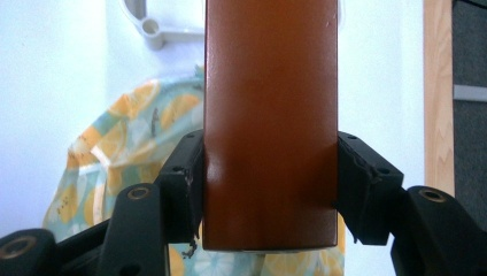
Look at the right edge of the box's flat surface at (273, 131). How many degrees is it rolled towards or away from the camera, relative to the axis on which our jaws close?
Away by 1°.
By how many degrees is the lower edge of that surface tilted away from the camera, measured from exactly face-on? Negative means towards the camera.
-3
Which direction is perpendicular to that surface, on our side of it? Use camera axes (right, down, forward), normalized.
(0.03, -0.03, -1.00)
